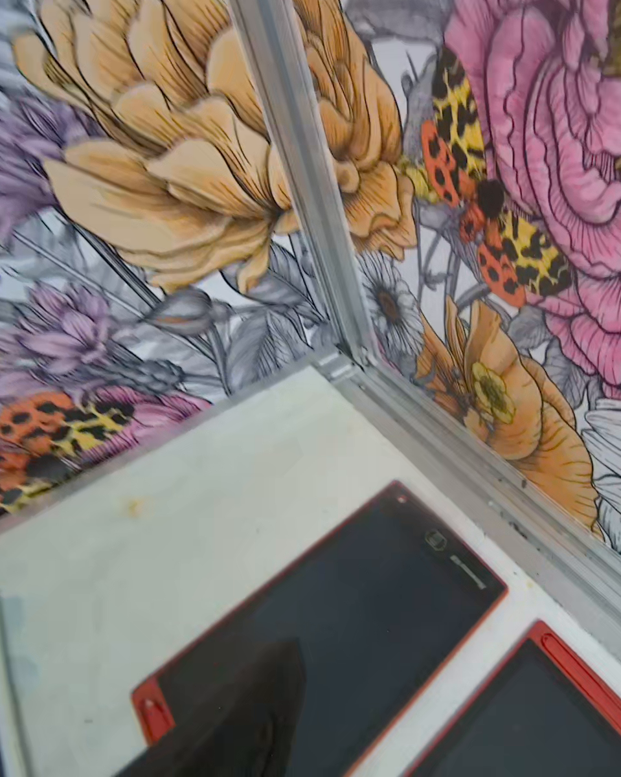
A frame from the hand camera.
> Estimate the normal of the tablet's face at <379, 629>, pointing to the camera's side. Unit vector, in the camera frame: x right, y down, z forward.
[-0.28, -0.71, -0.65]
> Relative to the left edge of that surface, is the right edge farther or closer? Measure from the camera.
closer
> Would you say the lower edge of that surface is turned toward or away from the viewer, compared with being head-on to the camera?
toward
